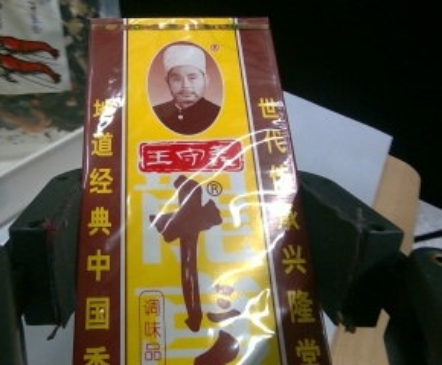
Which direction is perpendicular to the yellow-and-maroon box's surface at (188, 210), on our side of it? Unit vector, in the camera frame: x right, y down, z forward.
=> [0.20, -0.34, -0.92]
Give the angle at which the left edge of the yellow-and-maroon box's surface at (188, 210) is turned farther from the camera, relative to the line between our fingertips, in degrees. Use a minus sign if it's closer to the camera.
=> -1
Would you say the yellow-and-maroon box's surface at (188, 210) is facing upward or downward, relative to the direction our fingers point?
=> up
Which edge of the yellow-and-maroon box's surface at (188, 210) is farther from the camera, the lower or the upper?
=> upper
